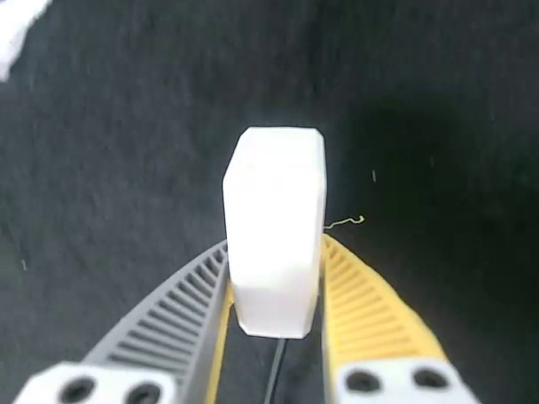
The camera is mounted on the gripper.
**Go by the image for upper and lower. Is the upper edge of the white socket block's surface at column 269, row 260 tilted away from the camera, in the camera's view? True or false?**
false

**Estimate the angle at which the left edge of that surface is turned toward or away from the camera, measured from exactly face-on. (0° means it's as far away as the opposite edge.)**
8° away

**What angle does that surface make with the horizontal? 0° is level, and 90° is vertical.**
20°

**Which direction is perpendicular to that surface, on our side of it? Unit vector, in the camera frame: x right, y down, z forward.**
x=-0.12, y=0.41, z=-0.90

